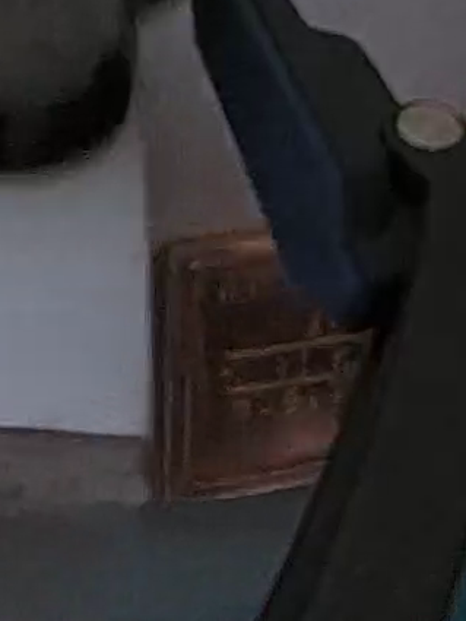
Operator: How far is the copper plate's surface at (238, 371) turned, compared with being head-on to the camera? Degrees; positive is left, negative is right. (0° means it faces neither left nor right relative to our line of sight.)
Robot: -13
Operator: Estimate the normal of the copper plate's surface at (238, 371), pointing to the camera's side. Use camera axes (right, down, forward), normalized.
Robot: (0.22, 0.03, -0.98)
